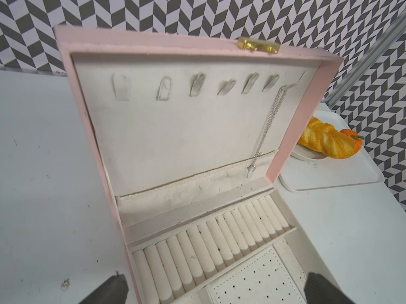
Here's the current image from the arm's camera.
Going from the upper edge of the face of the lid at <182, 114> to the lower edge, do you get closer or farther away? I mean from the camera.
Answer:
Farther away
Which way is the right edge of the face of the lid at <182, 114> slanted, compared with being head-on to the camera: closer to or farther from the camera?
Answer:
Farther from the camera
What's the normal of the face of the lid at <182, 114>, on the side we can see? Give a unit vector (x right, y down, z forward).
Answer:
[0.47, 0.64, -0.61]
